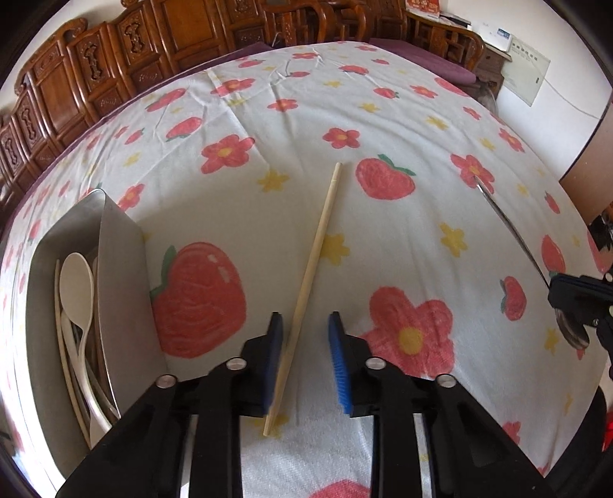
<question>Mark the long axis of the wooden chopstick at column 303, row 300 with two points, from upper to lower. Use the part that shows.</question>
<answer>column 338, row 162 and column 265, row 436</answer>
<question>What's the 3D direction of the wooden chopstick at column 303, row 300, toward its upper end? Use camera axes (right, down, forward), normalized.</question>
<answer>x=0.24, y=-0.87, z=0.44</answer>
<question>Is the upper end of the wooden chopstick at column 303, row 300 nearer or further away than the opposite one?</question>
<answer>Further away</answer>
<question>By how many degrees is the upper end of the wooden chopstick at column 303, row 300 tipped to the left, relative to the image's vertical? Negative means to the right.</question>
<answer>-15</answer>
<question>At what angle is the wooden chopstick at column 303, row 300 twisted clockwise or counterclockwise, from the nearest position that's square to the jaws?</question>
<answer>18° CW</answer>
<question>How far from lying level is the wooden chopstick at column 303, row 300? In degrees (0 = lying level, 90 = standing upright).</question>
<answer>0°</answer>
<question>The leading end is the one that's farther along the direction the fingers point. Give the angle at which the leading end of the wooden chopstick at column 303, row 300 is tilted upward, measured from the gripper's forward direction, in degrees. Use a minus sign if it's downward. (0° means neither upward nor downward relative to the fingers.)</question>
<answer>51</answer>
